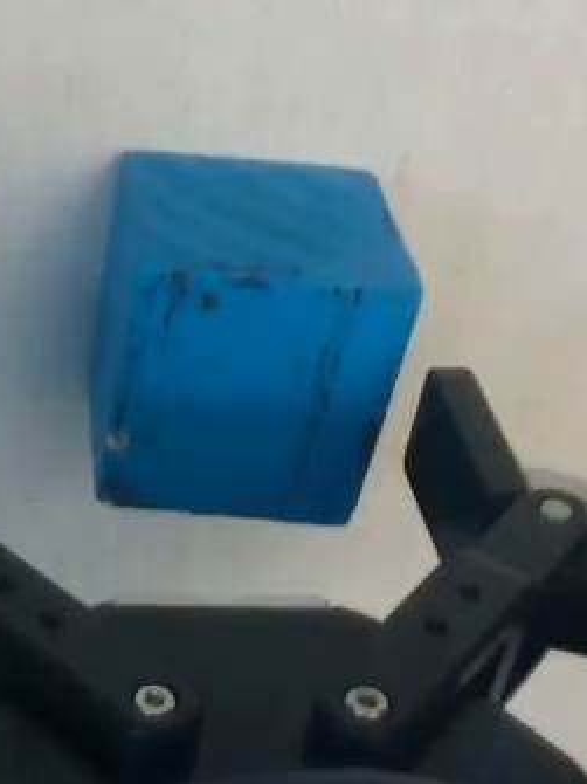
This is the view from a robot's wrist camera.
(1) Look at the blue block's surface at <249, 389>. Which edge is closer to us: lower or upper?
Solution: upper
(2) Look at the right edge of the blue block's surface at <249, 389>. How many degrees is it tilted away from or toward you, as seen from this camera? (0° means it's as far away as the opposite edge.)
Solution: away by 6 deg
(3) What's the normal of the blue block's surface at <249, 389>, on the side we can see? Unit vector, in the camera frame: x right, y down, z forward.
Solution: [0.11, 0.49, -0.86]
